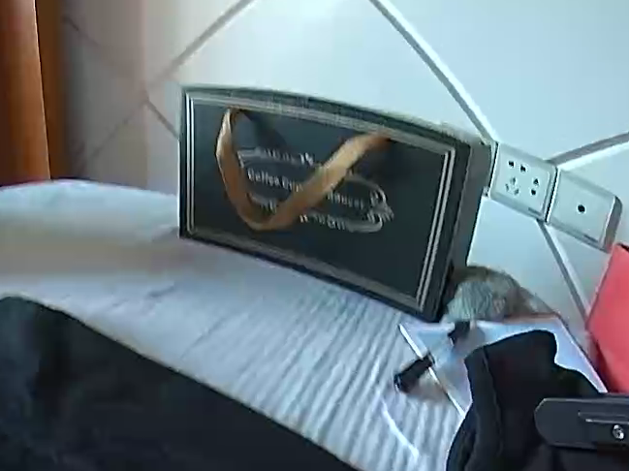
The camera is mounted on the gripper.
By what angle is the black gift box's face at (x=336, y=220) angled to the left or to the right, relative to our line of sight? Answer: To the left by 21 deg.
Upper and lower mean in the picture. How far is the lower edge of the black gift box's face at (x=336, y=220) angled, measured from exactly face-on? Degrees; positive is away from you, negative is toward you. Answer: 7
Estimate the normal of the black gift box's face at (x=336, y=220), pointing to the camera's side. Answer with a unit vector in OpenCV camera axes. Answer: (-0.39, 0.15, -0.91)
